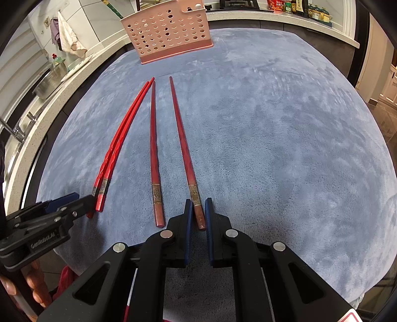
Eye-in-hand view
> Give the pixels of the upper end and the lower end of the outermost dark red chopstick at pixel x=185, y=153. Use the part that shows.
x=170, y=76 and x=203, y=230
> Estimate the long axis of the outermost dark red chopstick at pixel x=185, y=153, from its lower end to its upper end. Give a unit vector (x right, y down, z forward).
x=-0.21, y=-0.82, z=0.53
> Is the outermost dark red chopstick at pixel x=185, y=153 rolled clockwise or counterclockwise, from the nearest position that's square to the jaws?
counterclockwise
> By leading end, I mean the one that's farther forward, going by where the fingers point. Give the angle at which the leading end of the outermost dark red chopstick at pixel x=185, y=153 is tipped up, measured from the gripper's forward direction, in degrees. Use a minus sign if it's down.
44
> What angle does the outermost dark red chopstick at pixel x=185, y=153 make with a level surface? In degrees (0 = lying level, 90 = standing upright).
1 degree
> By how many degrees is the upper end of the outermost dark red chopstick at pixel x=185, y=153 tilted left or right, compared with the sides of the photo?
left by 12 degrees
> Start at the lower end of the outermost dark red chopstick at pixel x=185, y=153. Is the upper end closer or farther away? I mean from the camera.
farther away
